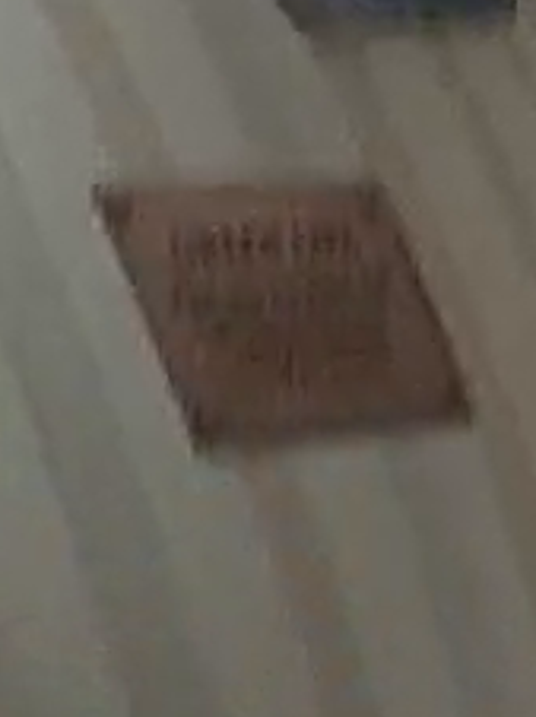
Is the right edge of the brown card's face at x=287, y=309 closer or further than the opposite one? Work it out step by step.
Normal (right, down, forward): (0.62, -0.42, -0.67)
Result: further
